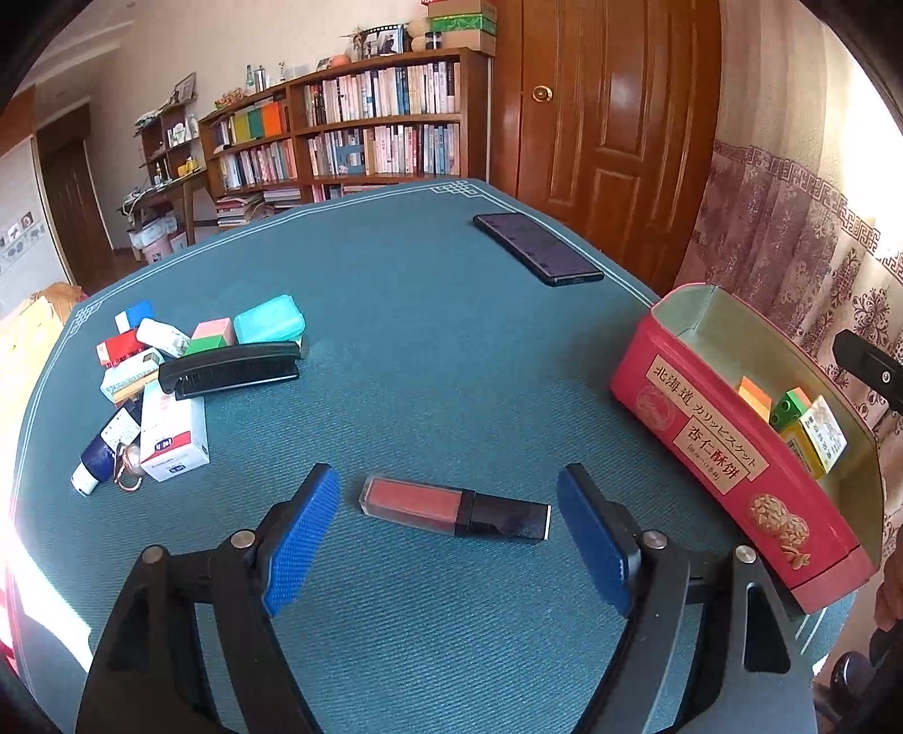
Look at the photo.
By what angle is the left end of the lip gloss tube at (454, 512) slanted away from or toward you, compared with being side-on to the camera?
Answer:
5 degrees away
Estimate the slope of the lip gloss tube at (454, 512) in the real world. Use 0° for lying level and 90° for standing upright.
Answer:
2 degrees
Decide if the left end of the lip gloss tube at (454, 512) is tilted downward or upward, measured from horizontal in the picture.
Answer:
up
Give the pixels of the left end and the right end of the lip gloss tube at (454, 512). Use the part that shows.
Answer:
(361, 492) and (549, 525)
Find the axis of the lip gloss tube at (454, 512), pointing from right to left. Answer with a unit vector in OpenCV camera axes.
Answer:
x=-0.98, y=-0.13, z=0.15
